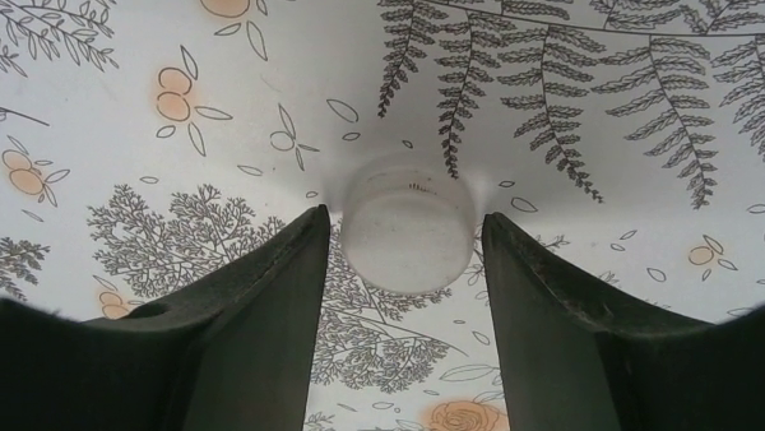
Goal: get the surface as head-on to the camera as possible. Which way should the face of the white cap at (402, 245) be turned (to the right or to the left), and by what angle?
turn it right by 1 degree
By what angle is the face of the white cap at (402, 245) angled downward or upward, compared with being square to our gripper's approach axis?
up by 23 degrees
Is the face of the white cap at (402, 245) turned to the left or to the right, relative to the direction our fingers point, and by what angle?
0 degrees
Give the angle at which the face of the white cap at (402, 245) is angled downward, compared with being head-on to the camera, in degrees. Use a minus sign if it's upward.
37
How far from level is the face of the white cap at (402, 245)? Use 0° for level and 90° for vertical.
6 degrees
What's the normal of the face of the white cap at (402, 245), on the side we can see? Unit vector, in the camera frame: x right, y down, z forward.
[-0.04, 0.55, -0.84]
